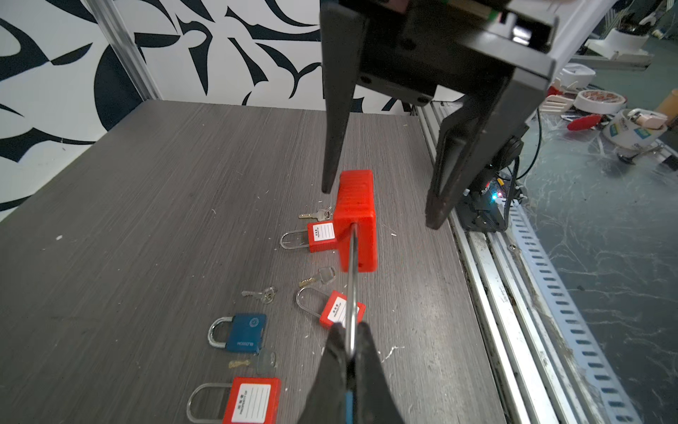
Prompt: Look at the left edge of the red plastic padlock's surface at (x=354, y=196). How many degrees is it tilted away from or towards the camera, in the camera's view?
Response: 6° away from the camera

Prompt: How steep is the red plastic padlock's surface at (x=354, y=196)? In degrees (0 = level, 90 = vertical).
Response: 15°

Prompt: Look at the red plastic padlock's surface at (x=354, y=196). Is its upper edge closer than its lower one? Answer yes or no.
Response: no

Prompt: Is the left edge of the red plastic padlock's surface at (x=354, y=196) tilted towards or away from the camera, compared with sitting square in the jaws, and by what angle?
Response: 4° away from the camera

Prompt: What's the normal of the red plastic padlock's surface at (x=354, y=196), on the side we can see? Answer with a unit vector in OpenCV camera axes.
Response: x=-0.09, y=-0.80, z=-0.60

